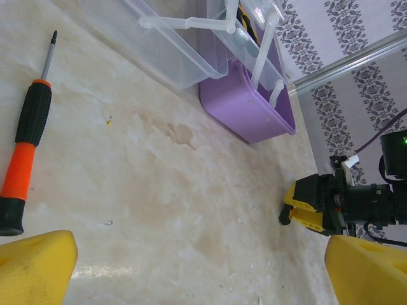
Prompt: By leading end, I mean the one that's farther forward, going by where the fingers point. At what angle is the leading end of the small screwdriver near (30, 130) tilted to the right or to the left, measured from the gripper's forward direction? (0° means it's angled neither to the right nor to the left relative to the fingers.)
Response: Left by 8 degrees

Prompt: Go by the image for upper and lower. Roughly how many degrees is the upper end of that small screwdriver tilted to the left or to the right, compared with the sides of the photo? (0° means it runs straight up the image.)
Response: Right by 14 degrees

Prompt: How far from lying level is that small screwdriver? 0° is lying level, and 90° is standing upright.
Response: 4 degrees

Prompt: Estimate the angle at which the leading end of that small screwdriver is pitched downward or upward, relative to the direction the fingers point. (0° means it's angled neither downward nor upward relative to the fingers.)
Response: Up by 37 degrees

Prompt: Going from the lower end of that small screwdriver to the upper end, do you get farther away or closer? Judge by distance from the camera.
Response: Farther away

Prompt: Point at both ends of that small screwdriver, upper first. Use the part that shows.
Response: (55, 30) and (5, 235)

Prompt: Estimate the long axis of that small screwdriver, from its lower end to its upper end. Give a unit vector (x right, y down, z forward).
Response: x=-0.12, y=-0.88, z=0.46

